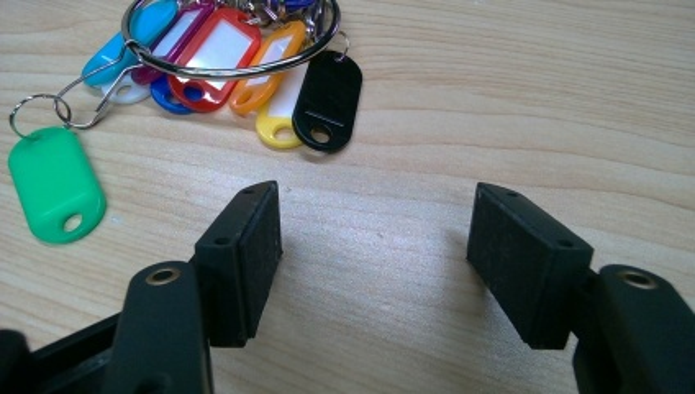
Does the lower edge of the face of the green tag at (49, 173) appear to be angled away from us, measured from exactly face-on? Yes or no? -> no
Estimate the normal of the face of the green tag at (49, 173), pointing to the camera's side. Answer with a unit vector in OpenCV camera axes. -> [0.04, -0.51, -0.86]
